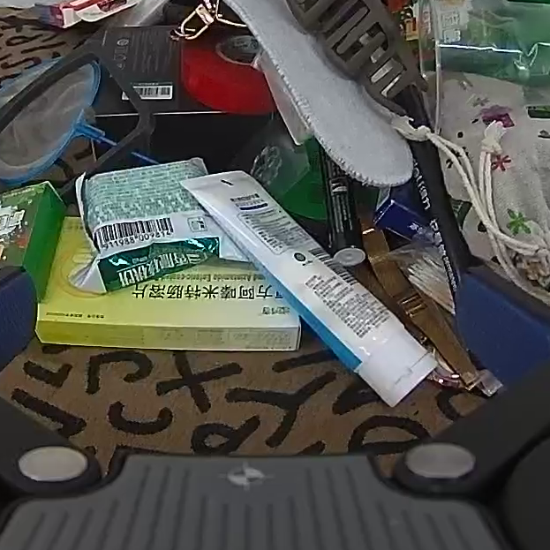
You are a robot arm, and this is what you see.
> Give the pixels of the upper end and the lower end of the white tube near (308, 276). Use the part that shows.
(201, 164) and (417, 385)
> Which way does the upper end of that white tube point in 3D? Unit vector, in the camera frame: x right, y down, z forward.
x=-0.65, y=-0.70, z=0.31
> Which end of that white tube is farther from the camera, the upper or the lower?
upper
